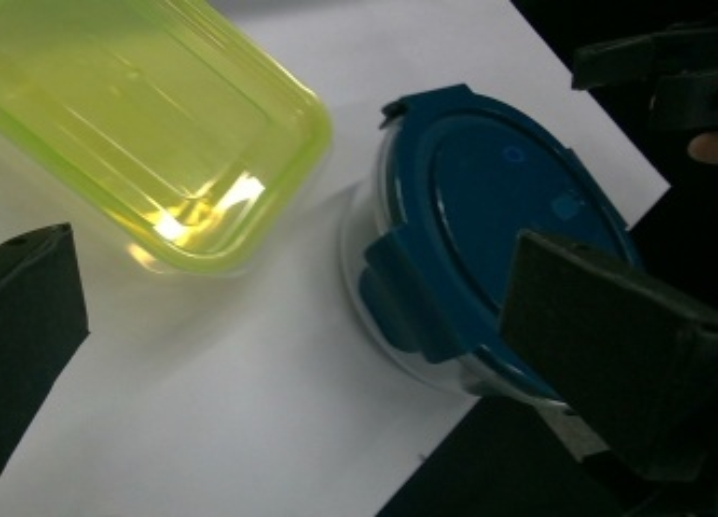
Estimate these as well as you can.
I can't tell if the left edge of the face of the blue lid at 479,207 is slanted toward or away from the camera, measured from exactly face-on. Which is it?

Toward.

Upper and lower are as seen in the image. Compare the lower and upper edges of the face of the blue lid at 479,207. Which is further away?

Upper.

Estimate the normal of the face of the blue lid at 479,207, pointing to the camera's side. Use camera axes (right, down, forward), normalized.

(0.54, -0.40, -0.74)

